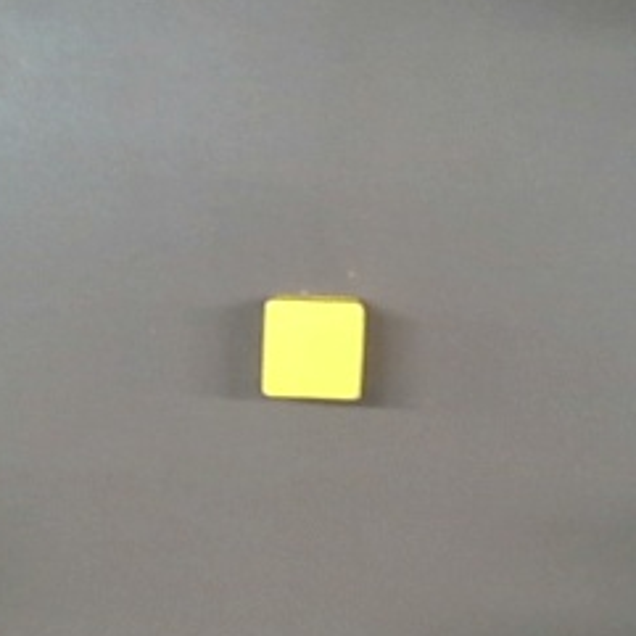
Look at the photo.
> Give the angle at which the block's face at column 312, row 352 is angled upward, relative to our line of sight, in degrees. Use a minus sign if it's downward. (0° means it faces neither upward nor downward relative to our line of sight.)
-8
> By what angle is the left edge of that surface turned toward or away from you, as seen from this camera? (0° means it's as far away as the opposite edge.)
Away from me by 4 degrees
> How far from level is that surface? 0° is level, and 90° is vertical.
2 degrees
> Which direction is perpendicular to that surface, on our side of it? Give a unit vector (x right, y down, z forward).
[-0.07, 0.11, -0.99]
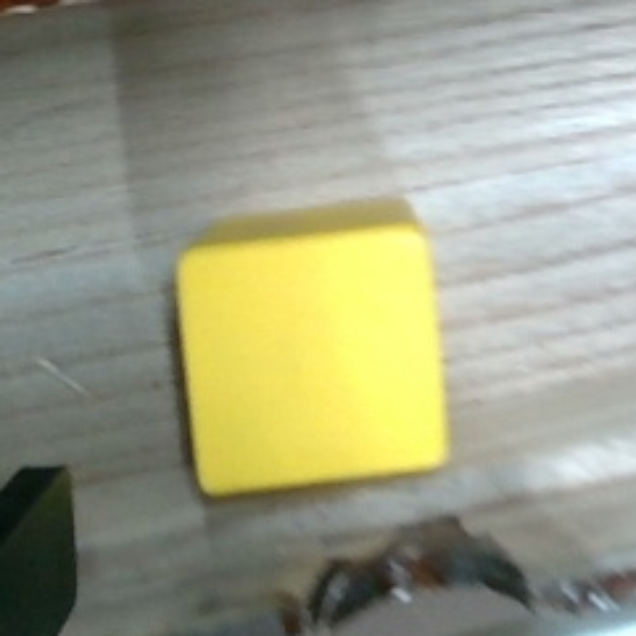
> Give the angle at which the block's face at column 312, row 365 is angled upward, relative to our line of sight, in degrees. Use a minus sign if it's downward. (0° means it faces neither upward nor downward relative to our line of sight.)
-13
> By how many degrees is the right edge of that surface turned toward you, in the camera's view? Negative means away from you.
1
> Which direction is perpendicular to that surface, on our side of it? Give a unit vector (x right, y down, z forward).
[-0.01, 0.19, -0.98]
